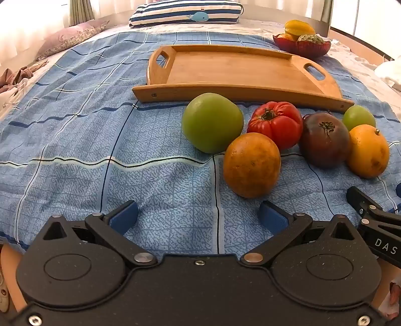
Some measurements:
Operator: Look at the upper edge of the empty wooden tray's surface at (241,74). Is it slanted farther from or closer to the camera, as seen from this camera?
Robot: Farther
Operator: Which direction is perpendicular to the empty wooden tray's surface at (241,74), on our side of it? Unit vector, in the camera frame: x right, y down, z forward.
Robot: (0.01, -0.65, -0.76)
